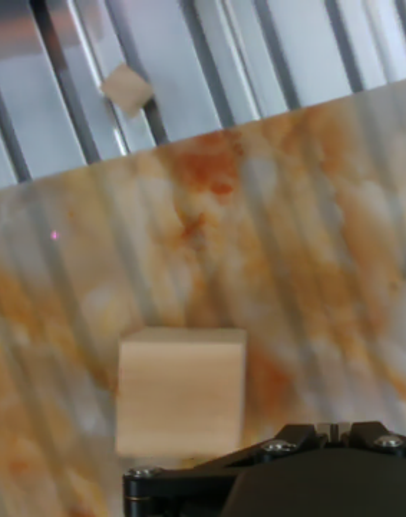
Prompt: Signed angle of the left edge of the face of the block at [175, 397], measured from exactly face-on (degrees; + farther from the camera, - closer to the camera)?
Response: 6

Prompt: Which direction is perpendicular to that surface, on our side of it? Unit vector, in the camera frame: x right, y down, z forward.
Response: (-0.07, 0.05, -1.00)

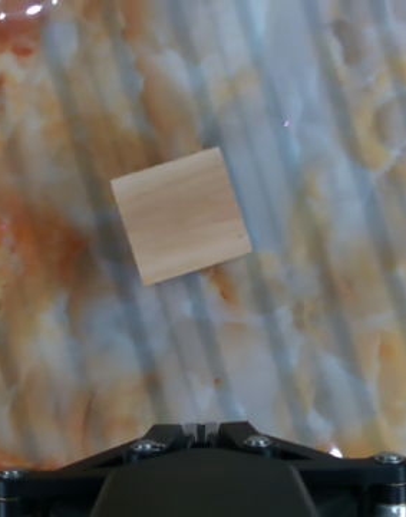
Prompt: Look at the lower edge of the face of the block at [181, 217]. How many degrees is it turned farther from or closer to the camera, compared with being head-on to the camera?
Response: 6 degrees closer

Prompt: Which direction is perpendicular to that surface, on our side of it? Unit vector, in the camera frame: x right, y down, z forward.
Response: (0.03, -0.04, -1.00)

